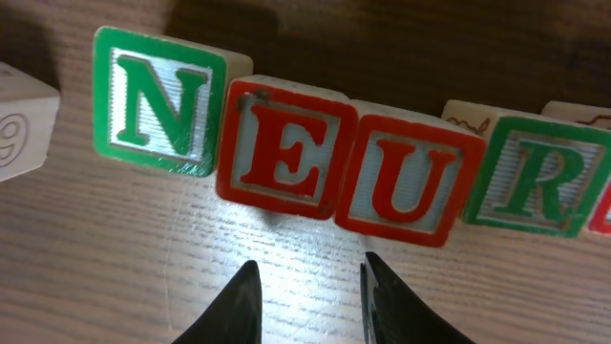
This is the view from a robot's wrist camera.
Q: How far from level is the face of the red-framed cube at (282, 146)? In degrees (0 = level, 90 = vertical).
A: 3°
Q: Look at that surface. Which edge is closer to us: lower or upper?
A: The upper edge
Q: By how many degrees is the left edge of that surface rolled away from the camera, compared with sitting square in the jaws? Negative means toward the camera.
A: -1
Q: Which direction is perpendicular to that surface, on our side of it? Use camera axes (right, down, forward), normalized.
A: x=0.02, y=0.31, z=-0.95
